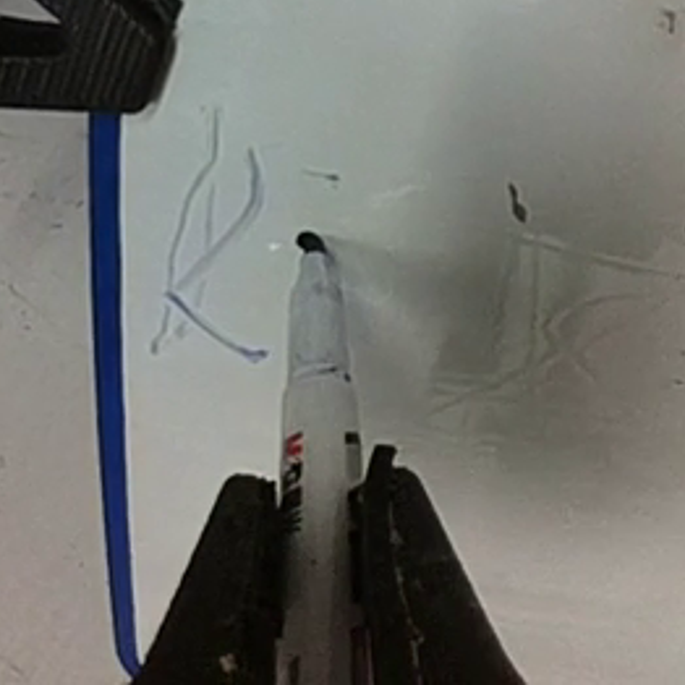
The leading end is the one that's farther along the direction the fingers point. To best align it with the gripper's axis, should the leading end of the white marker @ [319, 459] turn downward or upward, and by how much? turn it upward by 8 deg
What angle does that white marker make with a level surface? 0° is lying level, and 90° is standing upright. 31 deg
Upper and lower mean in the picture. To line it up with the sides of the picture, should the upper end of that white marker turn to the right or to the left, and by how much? 0 deg
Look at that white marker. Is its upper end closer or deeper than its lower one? deeper
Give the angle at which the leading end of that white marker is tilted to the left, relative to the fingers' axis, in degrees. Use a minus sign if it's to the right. 0
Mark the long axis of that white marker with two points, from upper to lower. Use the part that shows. [319, 233] and [318, 684]
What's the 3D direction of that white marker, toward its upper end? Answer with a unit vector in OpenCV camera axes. [-0.02, -0.59, 0.81]
